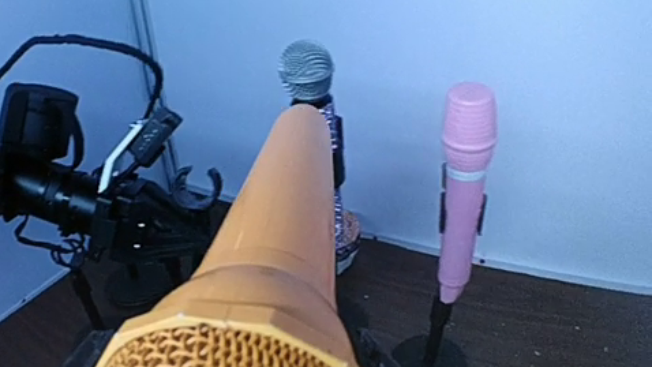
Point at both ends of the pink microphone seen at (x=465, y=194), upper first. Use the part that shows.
(x=472, y=83) and (x=448, y=303)
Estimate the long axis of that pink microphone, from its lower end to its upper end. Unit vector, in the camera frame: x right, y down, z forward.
x=-0.10, y=-0.77, z=-0.62
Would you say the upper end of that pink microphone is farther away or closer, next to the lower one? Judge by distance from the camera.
closer
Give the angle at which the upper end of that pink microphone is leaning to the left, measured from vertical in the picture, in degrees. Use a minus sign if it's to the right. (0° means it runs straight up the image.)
-6
